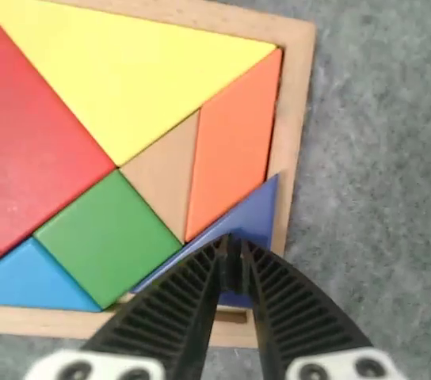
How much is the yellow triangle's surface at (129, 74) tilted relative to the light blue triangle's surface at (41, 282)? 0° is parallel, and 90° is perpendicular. 5 degrees.
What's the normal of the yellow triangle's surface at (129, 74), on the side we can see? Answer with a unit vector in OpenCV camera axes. (0.01, 0.08, -1.00)
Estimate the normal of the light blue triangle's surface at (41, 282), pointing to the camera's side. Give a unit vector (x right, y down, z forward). (-0.02, 0.15, -0.99)
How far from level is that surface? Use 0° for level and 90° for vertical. 3 degrees.
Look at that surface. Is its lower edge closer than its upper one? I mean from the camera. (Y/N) N
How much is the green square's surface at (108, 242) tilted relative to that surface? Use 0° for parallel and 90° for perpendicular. 2 degrees.
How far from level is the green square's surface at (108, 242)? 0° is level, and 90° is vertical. 1 degree.
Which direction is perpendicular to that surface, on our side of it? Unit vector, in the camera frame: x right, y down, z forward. (0.01, 0.12, -0.99)
